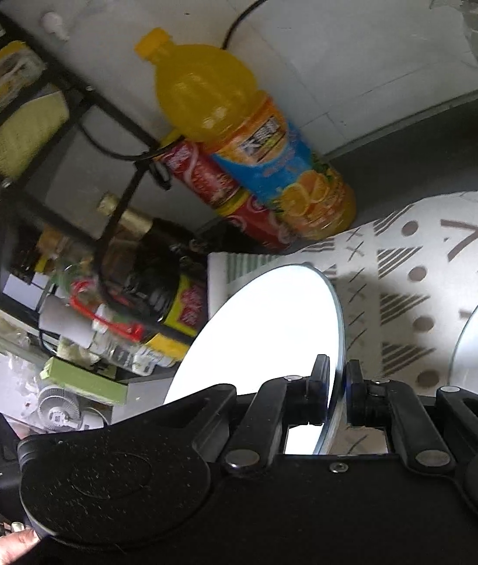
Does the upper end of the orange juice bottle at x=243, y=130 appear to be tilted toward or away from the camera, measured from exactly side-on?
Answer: Toward
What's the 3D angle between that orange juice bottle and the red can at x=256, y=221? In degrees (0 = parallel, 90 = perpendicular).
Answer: 4°
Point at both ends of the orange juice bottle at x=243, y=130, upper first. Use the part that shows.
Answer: x=145, y=35 and x=341, y=233
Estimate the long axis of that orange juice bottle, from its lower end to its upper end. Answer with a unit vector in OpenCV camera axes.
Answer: (-0.73, -0.51, -0.46)
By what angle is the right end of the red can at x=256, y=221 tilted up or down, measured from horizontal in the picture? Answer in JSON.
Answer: {"direction": "down", "degrees": 38}
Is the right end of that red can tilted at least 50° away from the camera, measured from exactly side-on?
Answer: Nope
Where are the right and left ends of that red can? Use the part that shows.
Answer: x=288, y=246 and x=225, y=196
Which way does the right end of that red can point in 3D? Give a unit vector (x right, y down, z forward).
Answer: (0.74, 0.44, 0.50)
